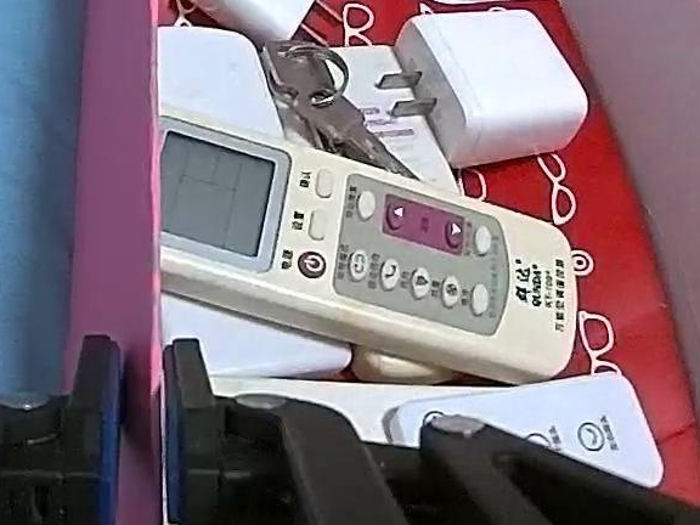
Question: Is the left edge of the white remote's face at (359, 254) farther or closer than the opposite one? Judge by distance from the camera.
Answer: Closer.

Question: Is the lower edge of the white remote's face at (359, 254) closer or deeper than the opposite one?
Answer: Closer.

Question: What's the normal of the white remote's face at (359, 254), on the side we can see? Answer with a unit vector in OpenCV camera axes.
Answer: (0.37, -0.44, -0.82)

